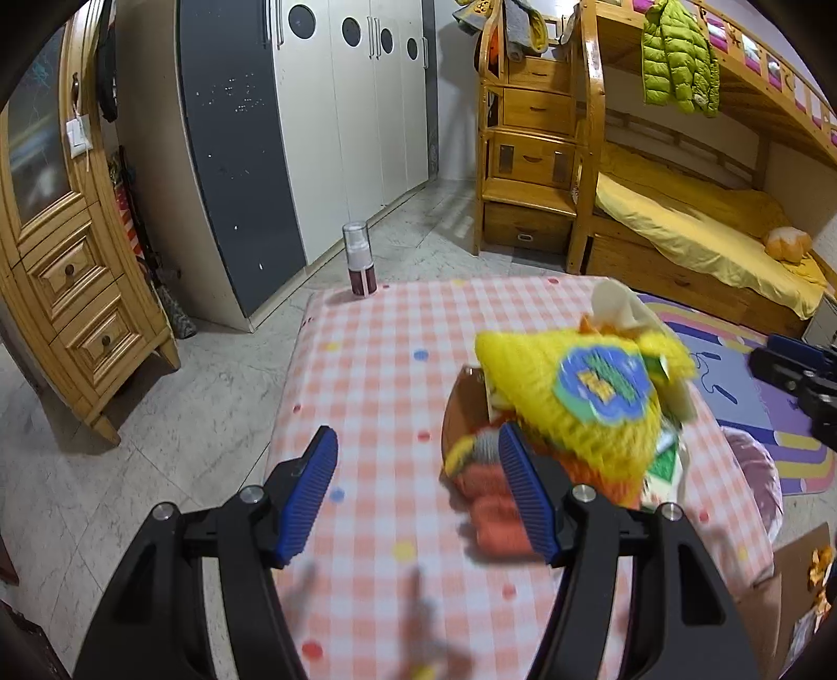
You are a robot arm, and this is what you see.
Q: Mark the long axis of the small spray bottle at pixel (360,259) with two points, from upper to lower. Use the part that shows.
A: (354,221) and (365,296)
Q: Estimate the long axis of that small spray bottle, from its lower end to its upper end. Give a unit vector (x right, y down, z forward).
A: x=-0.08, y=-0.85, z=-0.51
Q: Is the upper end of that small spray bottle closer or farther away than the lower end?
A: closer
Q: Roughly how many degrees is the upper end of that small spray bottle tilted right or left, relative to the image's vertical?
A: 8 deg left
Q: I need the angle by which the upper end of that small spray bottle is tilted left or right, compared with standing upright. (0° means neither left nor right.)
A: 1 deg right
